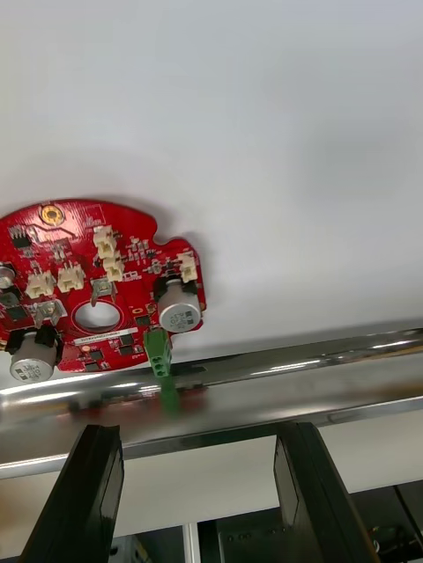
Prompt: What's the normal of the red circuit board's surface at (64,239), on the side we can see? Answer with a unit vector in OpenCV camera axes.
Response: [0.18, 0.64, -0.75]

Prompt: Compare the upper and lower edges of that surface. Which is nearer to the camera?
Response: Upper.

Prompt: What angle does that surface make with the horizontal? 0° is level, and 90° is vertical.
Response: 9 degrees.

